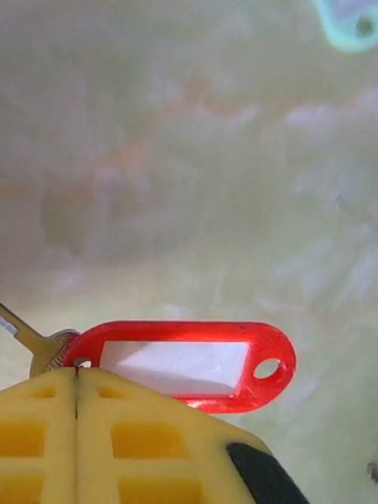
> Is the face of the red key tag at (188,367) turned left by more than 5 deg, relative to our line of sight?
No
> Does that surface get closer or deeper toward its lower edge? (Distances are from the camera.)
Deeper
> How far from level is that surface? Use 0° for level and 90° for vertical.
12 deg
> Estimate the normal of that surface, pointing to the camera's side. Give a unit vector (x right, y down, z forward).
[0.29, 0.34, -0.90]
